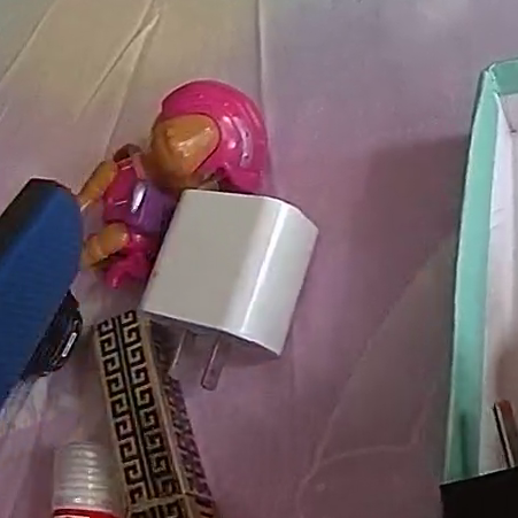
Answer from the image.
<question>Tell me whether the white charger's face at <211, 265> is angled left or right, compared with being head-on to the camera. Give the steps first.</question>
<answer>Normal (right, down, forward): [-0.43, -0.37, -0.83]
Result: left</answer>
